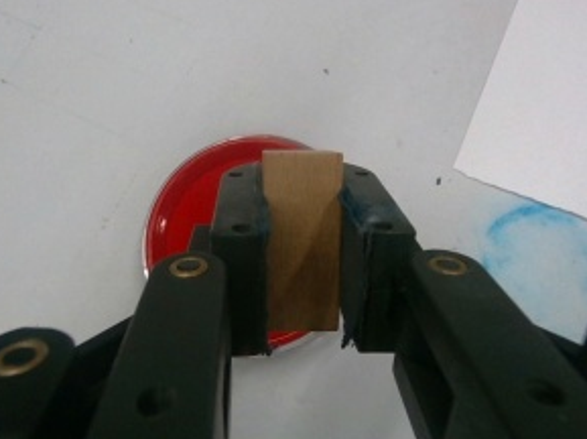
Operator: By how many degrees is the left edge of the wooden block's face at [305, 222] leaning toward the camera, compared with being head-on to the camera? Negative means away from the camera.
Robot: 5
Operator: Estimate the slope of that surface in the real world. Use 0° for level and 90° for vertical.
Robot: 25°.
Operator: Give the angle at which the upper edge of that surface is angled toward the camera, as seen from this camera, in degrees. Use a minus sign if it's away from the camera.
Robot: 10
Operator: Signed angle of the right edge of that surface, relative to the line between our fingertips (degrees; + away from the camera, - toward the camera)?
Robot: 1
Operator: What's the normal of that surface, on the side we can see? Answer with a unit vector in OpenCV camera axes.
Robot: [0.06, 0.17, -0.98]
